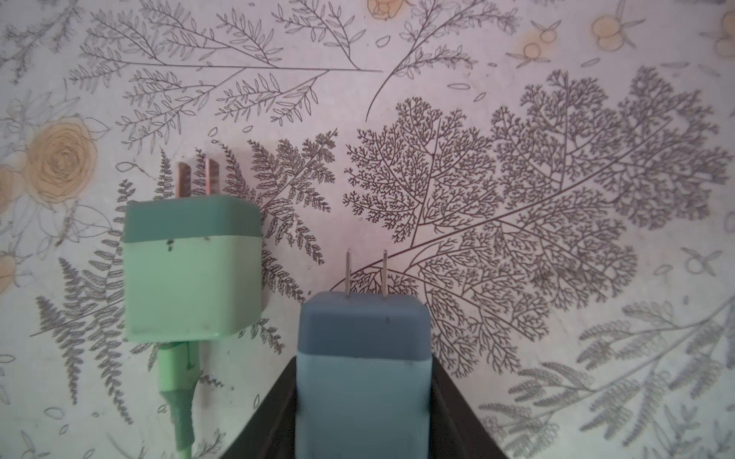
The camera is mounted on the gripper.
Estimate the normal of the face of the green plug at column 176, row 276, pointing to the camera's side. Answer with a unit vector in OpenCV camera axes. (-0.06, -0.02, -1.00)
